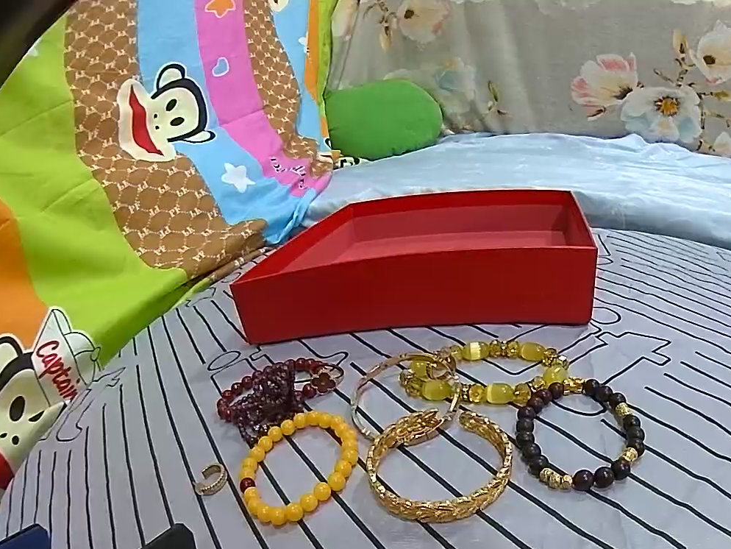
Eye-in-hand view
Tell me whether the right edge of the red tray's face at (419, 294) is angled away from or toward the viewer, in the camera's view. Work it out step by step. Normal (right, down, forward): x=-0.29, y=0.38, z=-0.88
Result: toward
